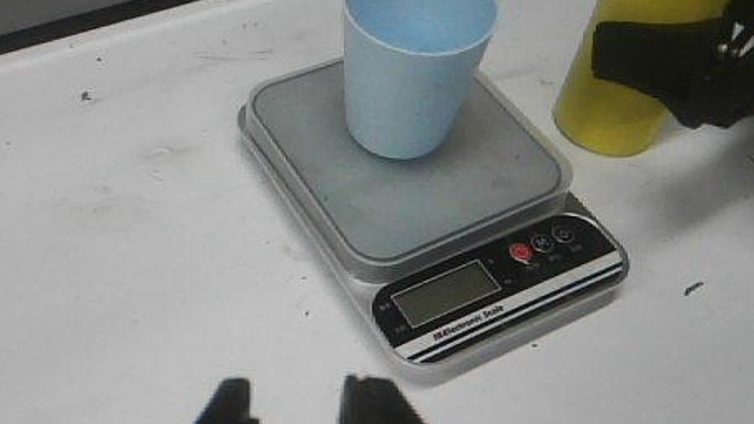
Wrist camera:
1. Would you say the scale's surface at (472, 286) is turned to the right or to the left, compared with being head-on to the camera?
Right
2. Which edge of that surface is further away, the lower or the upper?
Upper
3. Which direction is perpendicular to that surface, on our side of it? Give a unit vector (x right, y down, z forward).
[0.19, -0.56, -0.81]
